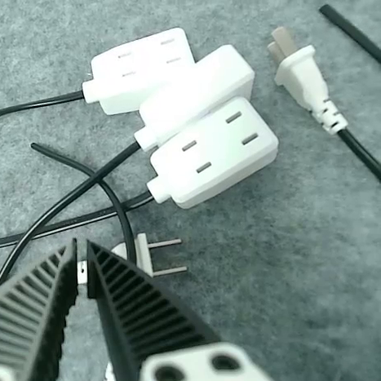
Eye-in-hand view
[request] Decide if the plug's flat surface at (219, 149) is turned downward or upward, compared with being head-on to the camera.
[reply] Upward
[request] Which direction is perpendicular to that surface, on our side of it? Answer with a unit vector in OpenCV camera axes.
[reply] (-0.05, -0.17, -0.98)
